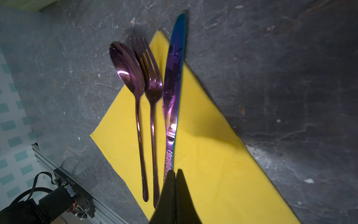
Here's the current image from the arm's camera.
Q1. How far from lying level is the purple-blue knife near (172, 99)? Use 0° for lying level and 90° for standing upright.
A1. 0°

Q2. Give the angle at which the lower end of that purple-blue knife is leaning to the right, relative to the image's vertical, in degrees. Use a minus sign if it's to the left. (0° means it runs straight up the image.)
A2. -3

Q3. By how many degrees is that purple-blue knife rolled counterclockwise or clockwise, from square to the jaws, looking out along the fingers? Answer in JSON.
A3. {"direction": "CW", "degrees": 4}

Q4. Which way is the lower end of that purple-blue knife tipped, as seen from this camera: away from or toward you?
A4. Away

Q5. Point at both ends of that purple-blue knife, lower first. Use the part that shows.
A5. (167, 180) and (176, 12)

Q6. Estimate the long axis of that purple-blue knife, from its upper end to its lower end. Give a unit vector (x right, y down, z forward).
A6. [-0.07, 0.93, 0.37]

